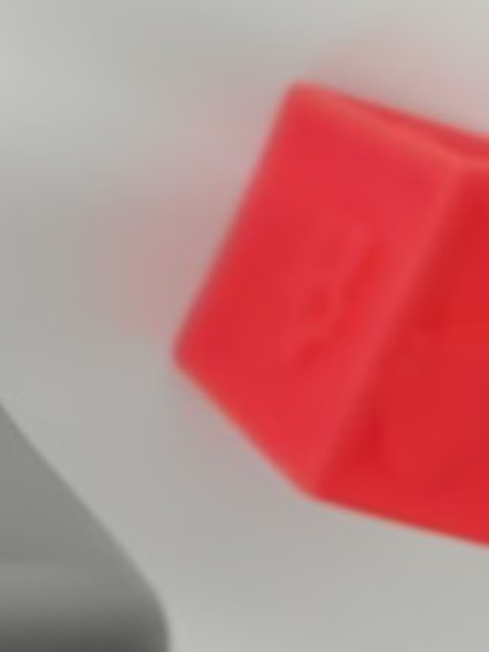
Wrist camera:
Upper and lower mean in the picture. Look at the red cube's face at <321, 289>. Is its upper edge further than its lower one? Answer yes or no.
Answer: Yes
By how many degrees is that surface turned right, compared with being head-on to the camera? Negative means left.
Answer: -57
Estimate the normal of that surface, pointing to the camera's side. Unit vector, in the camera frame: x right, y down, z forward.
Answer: (-0.83, -0.25, -0.50)
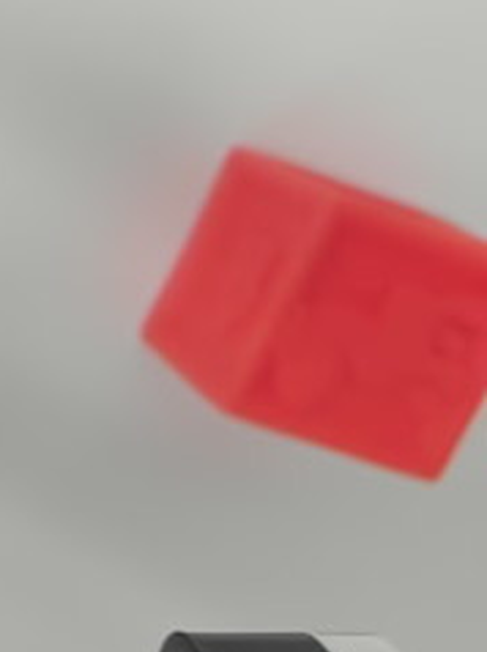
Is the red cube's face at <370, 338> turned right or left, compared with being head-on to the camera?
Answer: Right
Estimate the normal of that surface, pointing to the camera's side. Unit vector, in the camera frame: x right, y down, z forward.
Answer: (0.39, 0.28, -0.88)
